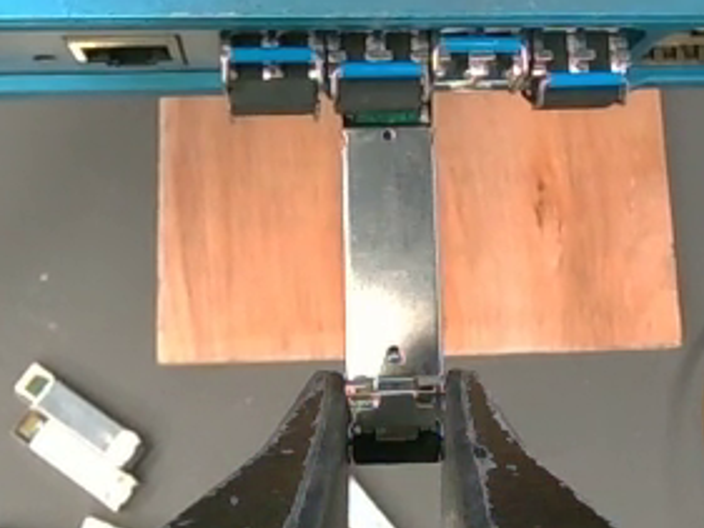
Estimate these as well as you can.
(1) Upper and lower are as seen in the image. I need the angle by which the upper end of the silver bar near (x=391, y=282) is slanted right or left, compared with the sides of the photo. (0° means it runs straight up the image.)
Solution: 1° left
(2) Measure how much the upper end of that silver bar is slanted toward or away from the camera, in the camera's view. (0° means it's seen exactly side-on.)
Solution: 1° away
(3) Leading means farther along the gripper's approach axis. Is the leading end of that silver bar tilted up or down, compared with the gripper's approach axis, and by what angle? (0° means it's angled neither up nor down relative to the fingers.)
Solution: 38° up
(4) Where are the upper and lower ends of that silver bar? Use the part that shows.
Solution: (x=389, y=127) and (x=394, y=439)
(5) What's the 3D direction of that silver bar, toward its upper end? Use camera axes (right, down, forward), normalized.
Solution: (-0.01, -1.00, 0.03)
